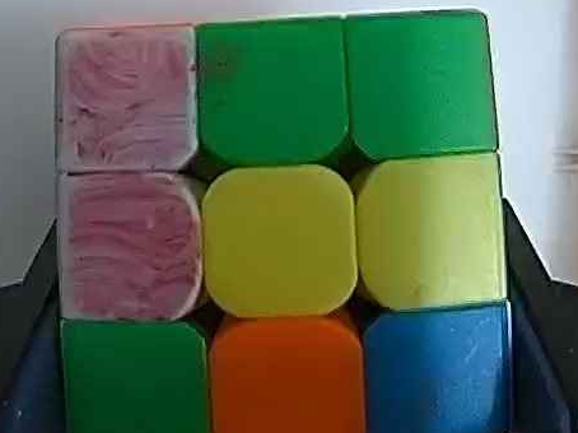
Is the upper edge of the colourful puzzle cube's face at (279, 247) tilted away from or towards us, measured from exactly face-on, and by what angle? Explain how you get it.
Normal (right, down, forward): [0.02, 0.06, -1.00]
Result: Towards us by 6°.

